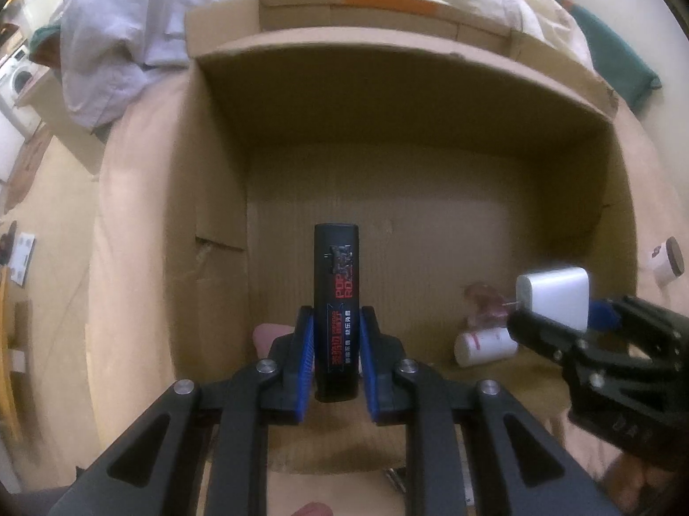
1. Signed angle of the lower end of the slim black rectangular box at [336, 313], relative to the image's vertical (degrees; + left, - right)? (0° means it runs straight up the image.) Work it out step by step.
Ends: lower [337, 402]; upper [335, 223]
Result: -1
